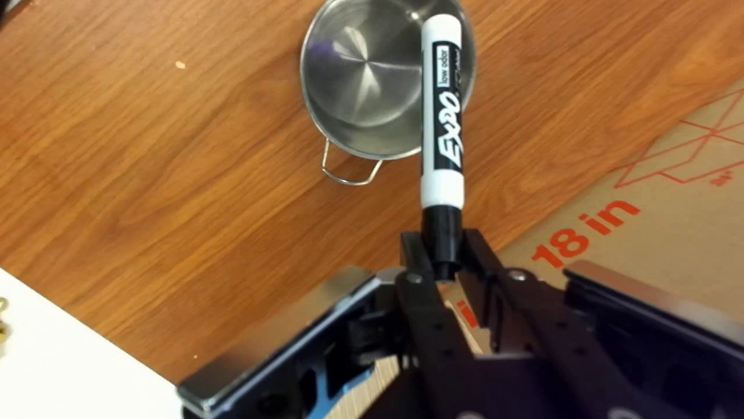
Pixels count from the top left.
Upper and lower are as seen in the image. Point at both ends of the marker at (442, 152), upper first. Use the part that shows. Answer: (441, 14) and (444, 280)
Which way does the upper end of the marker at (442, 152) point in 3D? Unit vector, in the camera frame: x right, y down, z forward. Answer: x=0.04, y=-0.95, z=0.32
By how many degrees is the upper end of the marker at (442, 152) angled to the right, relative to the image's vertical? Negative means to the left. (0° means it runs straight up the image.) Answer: -1
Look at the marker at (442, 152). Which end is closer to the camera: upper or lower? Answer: Lower.
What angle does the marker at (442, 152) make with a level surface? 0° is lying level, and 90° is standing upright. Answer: 41 degrees.
